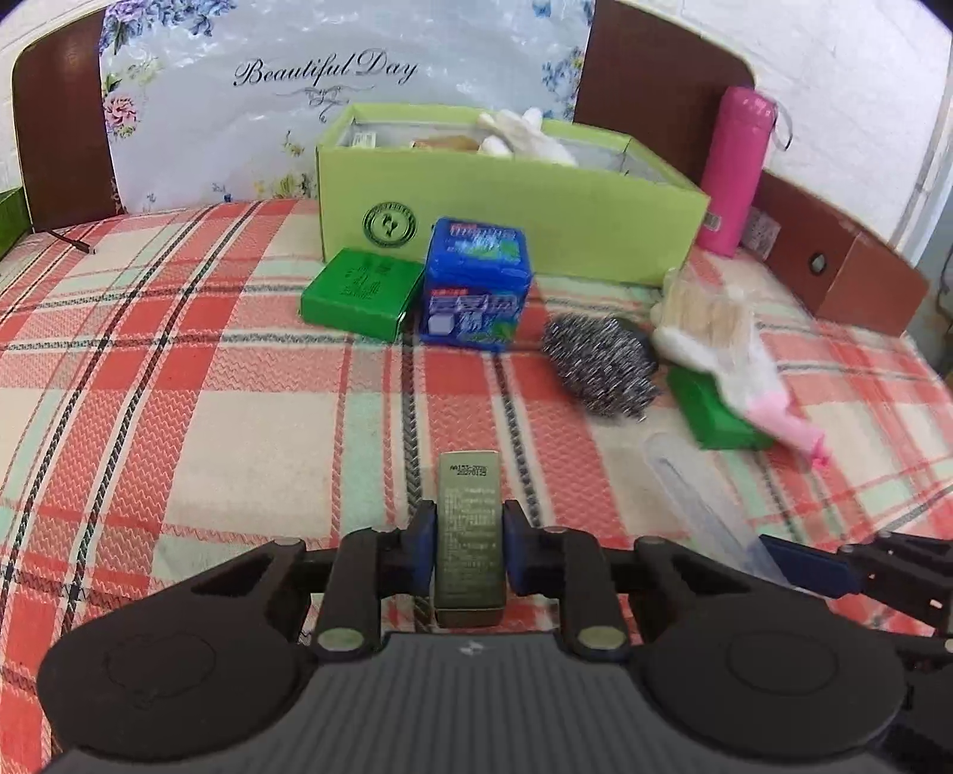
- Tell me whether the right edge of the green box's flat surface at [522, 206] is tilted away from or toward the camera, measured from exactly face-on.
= Away from the camera
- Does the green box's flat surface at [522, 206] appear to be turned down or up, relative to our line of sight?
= Down
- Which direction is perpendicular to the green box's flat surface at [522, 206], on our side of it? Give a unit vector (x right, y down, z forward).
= x=0.10, y=0.75, z=-0.65
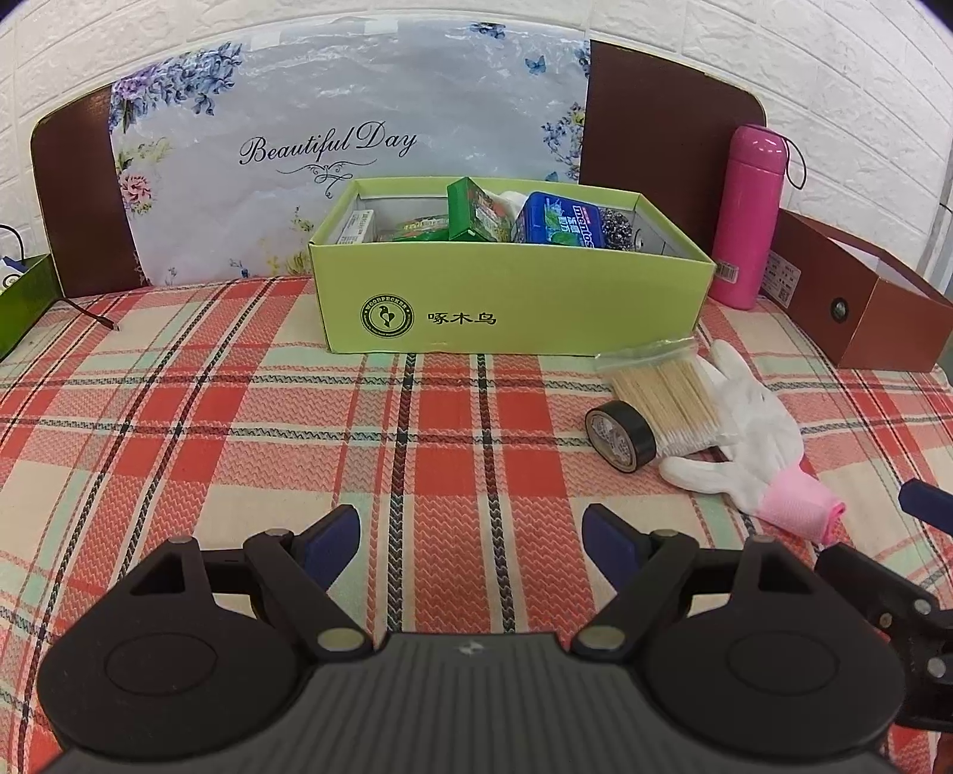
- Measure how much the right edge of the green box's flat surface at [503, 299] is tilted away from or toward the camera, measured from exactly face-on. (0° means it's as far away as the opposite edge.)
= 7 deg away from the camera
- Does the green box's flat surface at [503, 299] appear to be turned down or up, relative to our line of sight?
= Down
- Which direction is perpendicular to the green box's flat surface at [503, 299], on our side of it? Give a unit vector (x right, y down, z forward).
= x=0.05, y=0.69, z=-0.73
